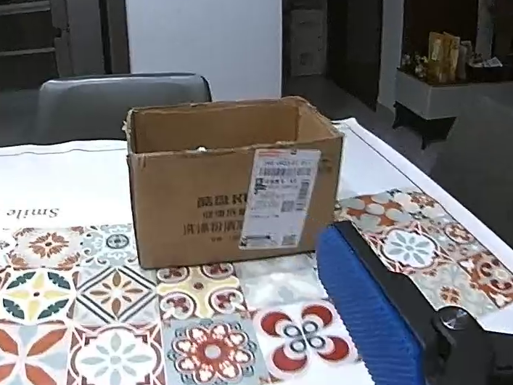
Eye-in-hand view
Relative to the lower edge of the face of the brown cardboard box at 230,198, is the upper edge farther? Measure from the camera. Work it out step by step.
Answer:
Normal (right, down, forward): x=0.24, y=0.50, z=-0.83
Result: No.
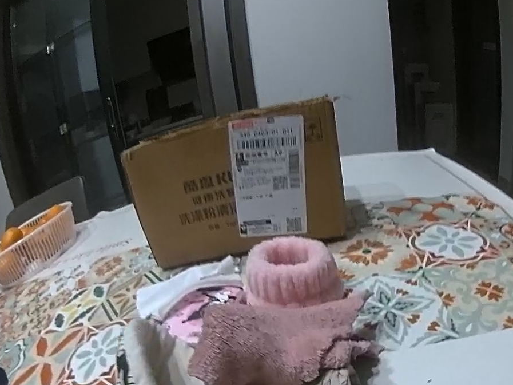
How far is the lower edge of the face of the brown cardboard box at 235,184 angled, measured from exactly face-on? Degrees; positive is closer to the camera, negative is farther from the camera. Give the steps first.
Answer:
Normal (right, down, forward): x=-0.14, y=0.30, z=-0.94
Result: -17
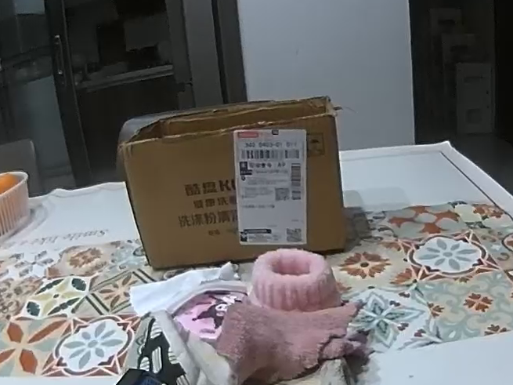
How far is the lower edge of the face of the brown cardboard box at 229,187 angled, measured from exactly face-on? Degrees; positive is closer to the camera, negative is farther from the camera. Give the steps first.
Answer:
Normal (right, down, forward): x=-0.10, y=0.34, z=-0.93
Result: -20
